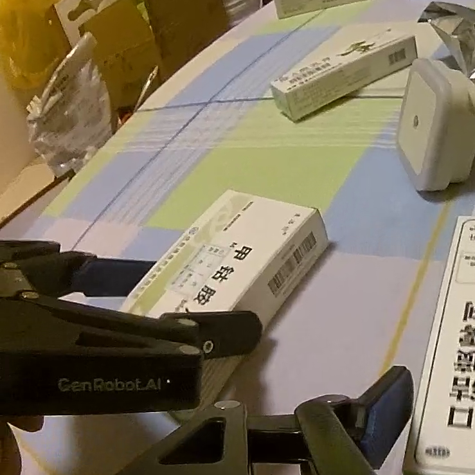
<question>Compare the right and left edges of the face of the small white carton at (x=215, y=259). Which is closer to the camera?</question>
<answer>right</answer>
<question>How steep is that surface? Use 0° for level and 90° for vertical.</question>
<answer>3 degrees</answer>
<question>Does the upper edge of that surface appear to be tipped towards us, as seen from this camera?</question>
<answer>no</answer>
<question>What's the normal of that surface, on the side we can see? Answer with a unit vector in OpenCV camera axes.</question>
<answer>[-0.37, -0.73, -0.58]</answer>
